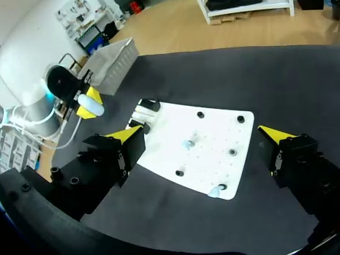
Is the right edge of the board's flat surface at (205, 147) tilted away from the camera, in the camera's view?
No.

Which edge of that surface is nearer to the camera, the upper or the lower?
The lower edge.

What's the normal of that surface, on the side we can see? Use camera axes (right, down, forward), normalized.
(-0.52, -0.38, -0.76)

